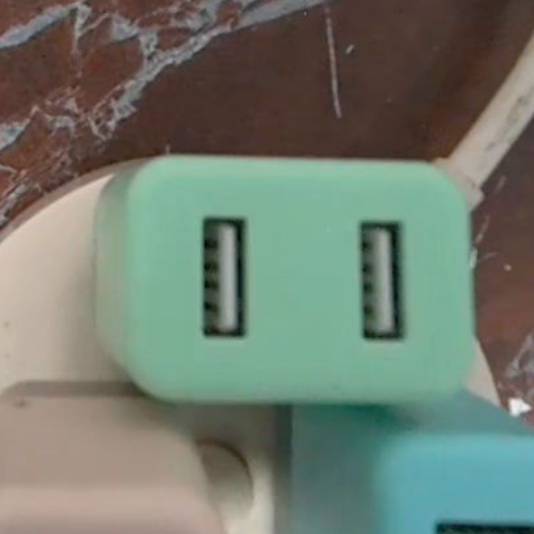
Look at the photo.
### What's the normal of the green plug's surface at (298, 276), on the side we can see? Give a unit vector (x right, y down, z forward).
x=0.25, y=0.11, z=-0.96

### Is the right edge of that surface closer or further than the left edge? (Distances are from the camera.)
Further

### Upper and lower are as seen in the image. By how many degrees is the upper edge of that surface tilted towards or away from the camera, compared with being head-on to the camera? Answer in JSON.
{"direction": "towards", "degrees": 7}

